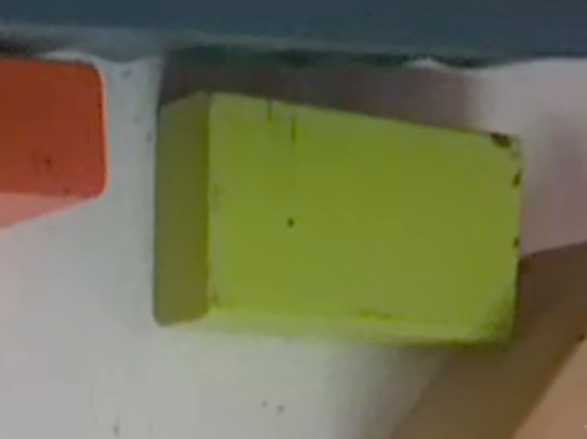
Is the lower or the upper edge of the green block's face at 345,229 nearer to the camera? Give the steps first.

Normal (right, down, forward): (0.57, -0.13, -0.81)
Result: Lower

